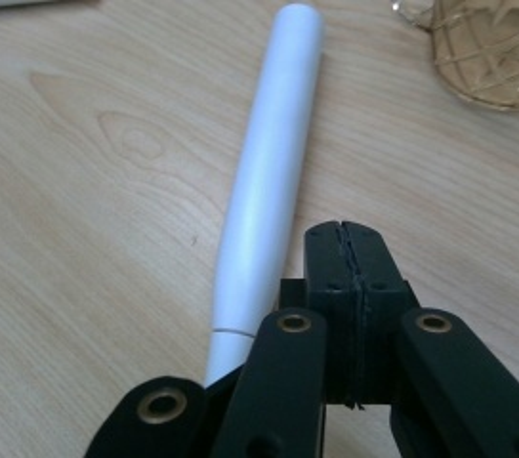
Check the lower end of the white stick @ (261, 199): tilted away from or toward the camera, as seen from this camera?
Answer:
toward the camera
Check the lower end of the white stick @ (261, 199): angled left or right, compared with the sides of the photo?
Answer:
left
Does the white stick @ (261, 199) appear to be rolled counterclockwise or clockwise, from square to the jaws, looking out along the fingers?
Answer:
clockwise
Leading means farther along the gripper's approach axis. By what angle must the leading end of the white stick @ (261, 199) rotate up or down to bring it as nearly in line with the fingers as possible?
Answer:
turn it down by 53°
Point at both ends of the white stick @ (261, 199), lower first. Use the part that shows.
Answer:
(222, 387) and (303, 4)
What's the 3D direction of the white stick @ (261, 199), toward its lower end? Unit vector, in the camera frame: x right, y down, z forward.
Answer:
[-0.19, 0.93, -0.31]
